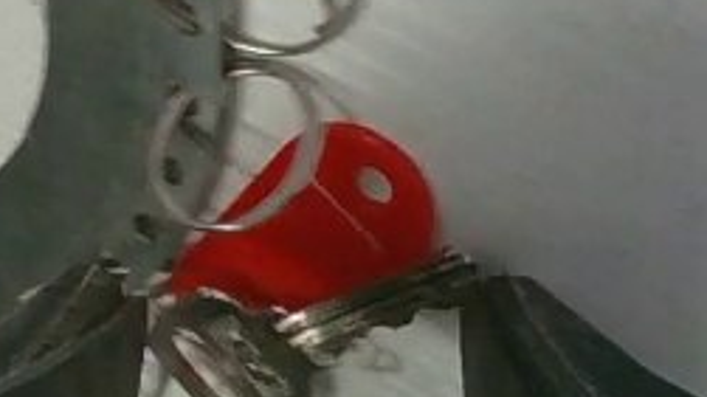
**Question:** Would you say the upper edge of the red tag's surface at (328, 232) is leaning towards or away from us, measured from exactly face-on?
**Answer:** Towards

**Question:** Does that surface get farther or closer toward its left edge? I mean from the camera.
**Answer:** Farther

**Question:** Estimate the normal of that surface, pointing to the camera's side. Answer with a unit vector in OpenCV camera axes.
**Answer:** [-0.44, 0.44, -0.78]

